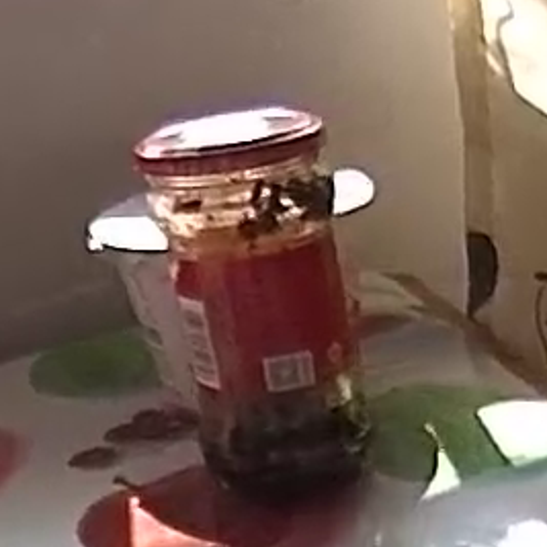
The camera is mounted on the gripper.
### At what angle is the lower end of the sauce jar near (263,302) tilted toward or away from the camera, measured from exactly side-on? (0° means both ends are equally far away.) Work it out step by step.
Ends: lower (296,494); upper (225,111)
Axis, upper to lower (right, down, forward): [0.15, 0.94, 0.30]
Result: 19° away.

